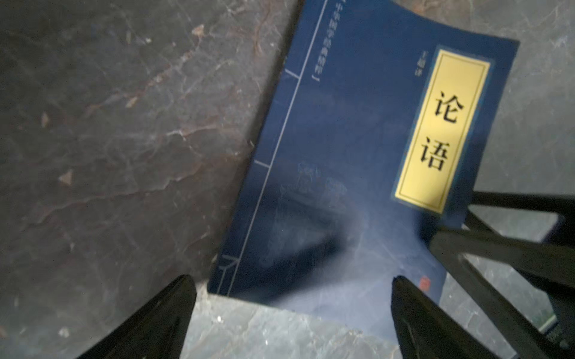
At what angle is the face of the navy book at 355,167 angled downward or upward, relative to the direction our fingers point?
upward by 27 degrees
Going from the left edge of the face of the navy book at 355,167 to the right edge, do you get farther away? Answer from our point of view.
yes
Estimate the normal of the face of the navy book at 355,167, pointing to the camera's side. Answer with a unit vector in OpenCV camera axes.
(0.08, 0.02, -1.00)
